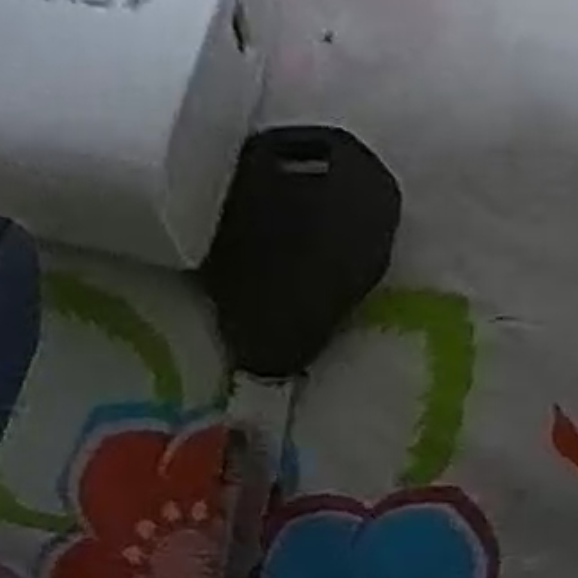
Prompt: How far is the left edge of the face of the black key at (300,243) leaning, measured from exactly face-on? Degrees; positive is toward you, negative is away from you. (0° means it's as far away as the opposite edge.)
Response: -4

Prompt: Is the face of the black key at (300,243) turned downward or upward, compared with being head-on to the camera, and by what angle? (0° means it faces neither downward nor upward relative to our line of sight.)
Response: Upward by 24 deg.

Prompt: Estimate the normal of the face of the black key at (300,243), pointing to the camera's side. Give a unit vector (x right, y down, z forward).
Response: [-0.08, -0.36, -0.93]

